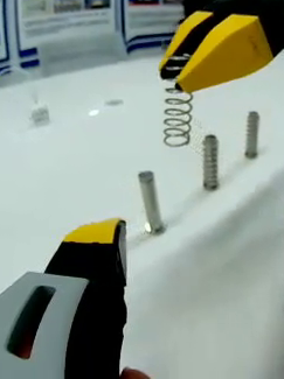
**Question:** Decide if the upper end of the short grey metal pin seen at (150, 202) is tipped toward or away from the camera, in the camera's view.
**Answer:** toward

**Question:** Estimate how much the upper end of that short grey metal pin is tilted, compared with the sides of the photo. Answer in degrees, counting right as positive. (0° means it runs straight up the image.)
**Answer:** -10

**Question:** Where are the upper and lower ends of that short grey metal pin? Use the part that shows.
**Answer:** (145, 171) and (156, 234)

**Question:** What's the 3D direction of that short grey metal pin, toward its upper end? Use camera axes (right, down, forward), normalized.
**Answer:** (-0.13, -0.78, -0.61)

